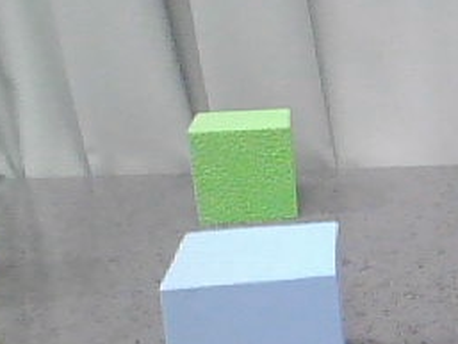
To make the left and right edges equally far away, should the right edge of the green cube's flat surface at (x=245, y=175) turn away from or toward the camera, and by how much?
Turn it 3° away from the camera

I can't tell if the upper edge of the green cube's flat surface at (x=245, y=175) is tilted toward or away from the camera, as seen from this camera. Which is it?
Toward

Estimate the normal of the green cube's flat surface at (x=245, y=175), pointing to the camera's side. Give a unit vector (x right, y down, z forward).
x=-0.06, y=0.28, z=-0.96

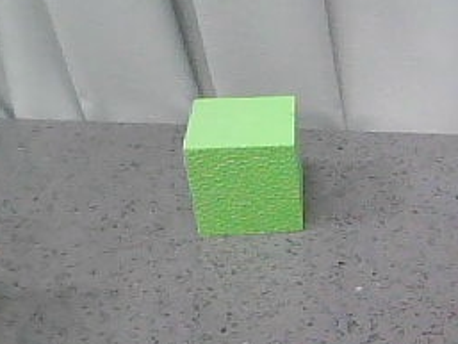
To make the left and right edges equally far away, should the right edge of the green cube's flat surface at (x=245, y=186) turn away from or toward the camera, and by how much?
Turn it 4° away from the camera

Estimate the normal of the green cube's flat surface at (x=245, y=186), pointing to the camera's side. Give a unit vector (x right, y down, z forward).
x=-0.07, y=0.54, z=-0.84

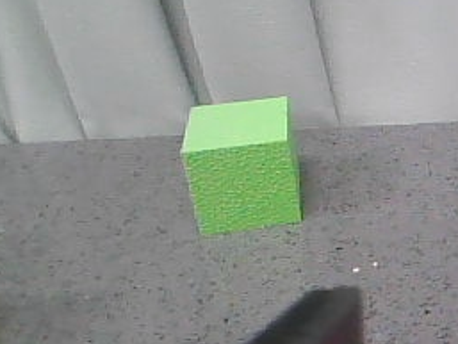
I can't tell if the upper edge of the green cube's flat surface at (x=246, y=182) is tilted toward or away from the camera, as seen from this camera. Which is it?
Toward

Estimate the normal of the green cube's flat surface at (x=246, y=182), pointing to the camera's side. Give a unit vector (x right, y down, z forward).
x=-0.04, y=0.52, z=-0.85

